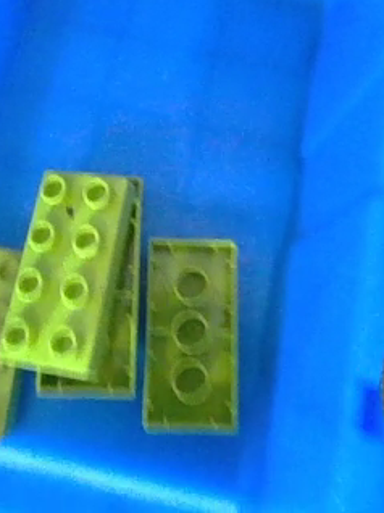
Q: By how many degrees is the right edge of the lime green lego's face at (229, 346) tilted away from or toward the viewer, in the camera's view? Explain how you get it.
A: Normal (right, down, forward): x=0.07, y=-0.14, z=-0.99
Result: Away from the viewer by 7°.
